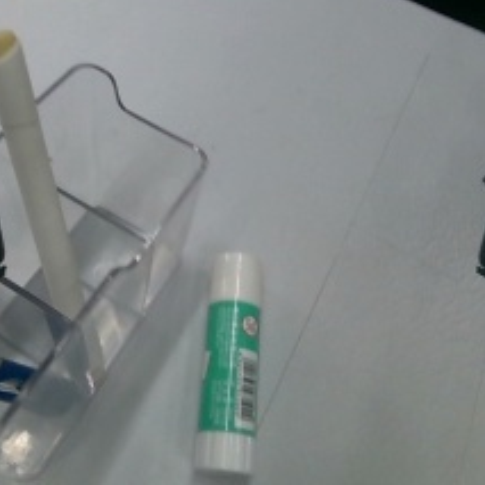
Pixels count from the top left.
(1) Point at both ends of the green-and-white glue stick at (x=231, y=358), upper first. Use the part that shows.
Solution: (x=240, y=253) and (x=220, y=476)
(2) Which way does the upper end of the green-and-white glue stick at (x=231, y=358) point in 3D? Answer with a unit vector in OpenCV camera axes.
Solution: x=0.08, y=-0.87, z=0.49
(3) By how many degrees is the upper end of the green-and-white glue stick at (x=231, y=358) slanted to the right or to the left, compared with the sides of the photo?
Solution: Right by 5°.
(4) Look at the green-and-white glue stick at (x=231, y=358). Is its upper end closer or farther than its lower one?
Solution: Farther.
